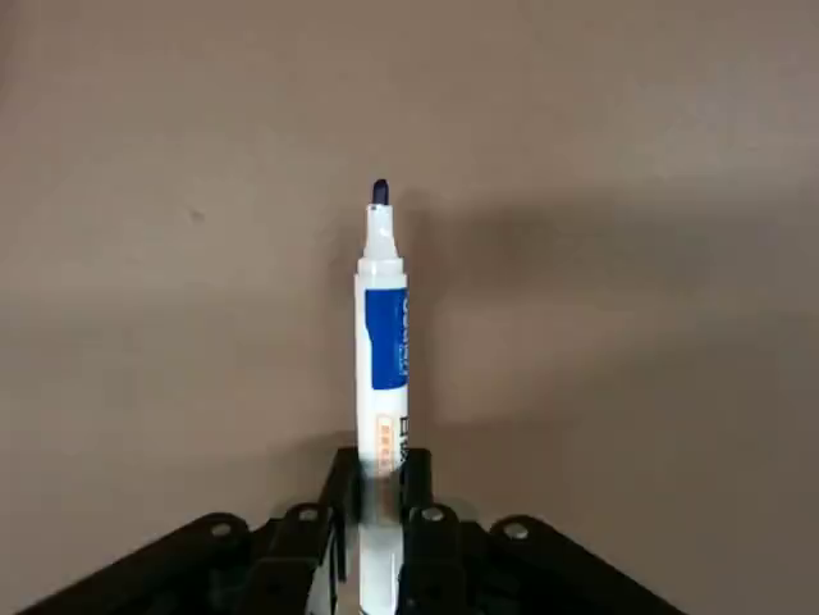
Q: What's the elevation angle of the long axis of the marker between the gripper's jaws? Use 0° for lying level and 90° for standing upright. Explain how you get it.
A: Ends: upper (379, 179); lower (382, 614)
Axis, lower to upper (right, down, forward): (0.00, -1.00, -0.08)
Up: (-0.04, 0.11, -0.99)
Result: 2°
